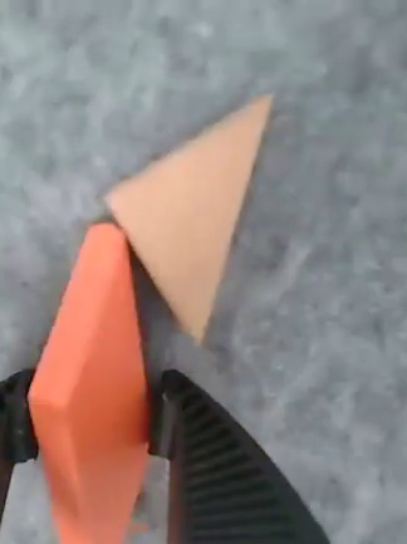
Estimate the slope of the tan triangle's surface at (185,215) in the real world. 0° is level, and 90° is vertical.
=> 2 deg
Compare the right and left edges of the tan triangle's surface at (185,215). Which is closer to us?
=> Left
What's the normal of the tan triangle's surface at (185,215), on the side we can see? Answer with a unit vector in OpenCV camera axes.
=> (0.23, 0.22, -0.95)
